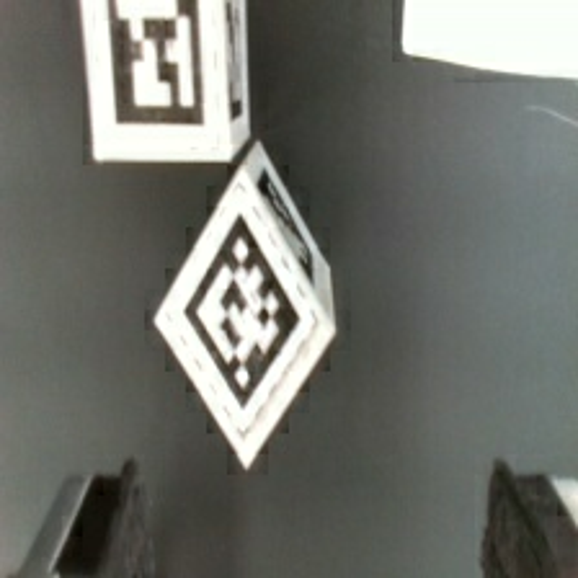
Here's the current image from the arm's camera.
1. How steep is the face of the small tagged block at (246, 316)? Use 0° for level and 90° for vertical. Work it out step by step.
Normal (right, down, forward): [-0.06, 0.24, -0.97]
Up: [-0.06, 0.29, -0.96]
Result: 3°.
